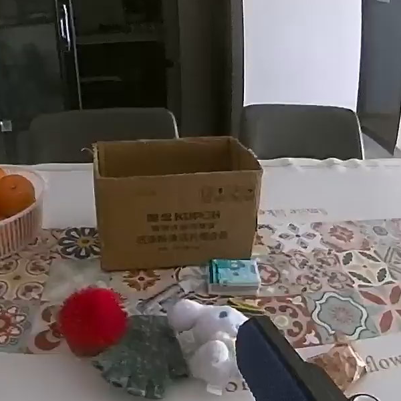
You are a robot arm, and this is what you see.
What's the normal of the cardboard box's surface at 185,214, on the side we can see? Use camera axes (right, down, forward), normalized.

x=0.21, y=0.47, z=-0.86

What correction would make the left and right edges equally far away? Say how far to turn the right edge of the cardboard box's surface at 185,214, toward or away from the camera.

turn it 12° toward the camera

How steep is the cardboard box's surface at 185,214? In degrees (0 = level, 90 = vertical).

90°

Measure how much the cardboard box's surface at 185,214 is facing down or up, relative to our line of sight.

30° down

